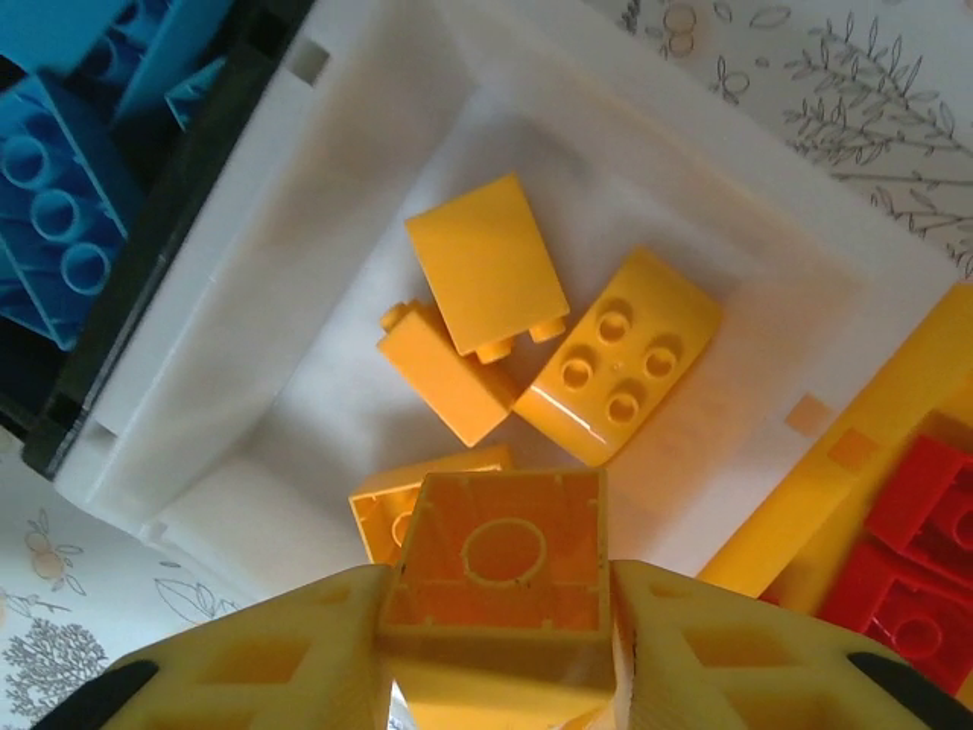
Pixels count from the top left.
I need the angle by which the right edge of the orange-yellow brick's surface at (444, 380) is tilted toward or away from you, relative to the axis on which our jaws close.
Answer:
Toward by 6°
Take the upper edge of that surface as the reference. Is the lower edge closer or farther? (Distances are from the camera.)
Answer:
Farther
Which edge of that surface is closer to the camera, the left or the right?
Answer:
Right
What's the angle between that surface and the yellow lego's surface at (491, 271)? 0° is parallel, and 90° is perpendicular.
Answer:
4°
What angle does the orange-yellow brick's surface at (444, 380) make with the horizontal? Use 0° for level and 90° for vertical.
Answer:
4°
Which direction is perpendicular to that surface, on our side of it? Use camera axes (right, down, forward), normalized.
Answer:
[-0.11, 0.22, -0.97]
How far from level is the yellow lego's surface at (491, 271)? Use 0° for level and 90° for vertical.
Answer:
1°
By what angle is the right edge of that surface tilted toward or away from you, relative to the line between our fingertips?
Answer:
Toward by 6°
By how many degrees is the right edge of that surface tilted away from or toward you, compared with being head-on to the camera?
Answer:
Toward by 6°
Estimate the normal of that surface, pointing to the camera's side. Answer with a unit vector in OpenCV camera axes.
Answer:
[-0.11, 0.16, -0.98]
